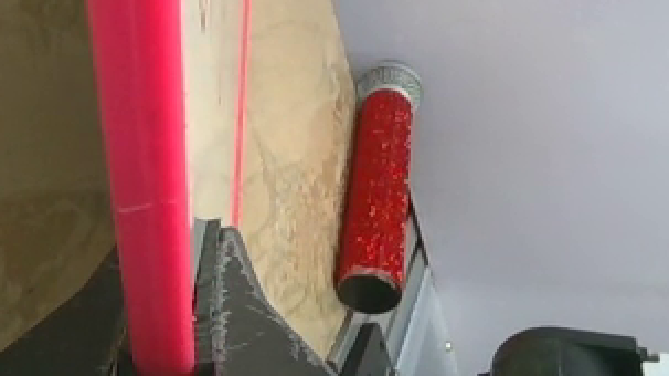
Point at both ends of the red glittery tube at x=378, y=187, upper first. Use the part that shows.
x=392, y=64 and x=364, y=312

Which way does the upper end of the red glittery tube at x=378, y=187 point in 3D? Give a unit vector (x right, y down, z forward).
[0.12, -0.67, 0.73]

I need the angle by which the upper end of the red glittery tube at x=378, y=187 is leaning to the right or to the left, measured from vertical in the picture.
Right by 6°.

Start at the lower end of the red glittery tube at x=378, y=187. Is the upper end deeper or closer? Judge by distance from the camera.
Deeper.

